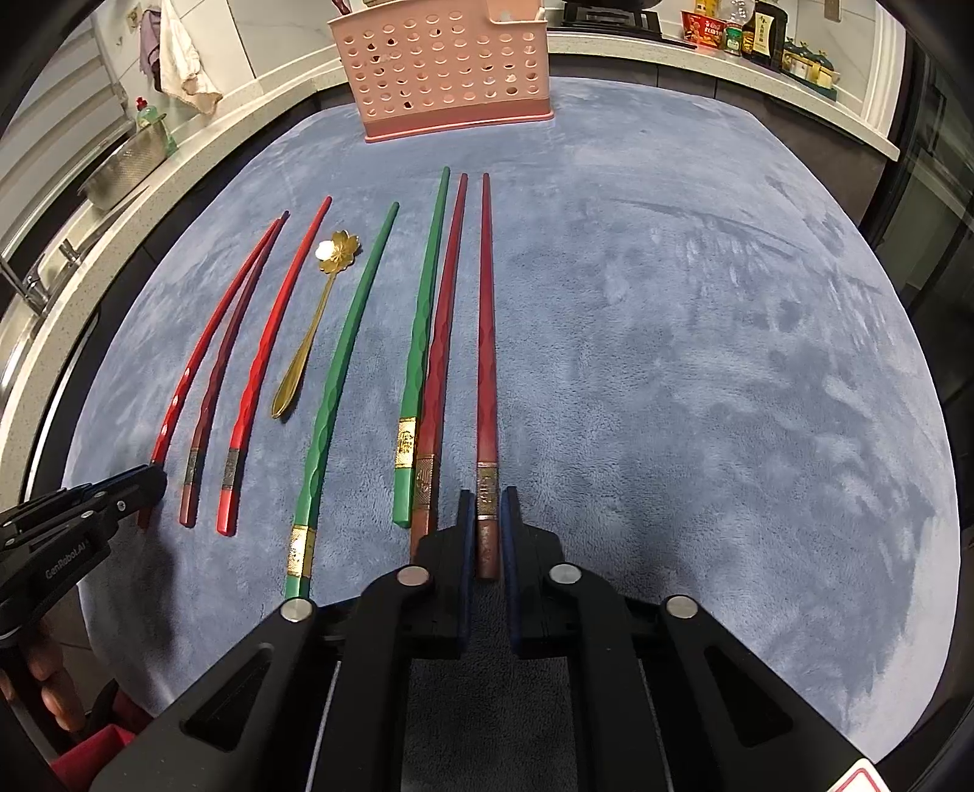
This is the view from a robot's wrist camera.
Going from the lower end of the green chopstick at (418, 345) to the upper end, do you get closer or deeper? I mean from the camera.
deeper
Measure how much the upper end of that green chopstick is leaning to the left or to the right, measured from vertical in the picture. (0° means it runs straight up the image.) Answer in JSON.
{"direction": "right", "degrees": 8}
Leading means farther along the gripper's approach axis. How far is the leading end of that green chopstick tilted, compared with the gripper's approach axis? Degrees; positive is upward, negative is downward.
47
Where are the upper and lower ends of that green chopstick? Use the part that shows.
(448, 167) and (400, 527)
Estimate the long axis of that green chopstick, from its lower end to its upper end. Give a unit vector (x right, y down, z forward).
(0.00, -0.86, 0.51)
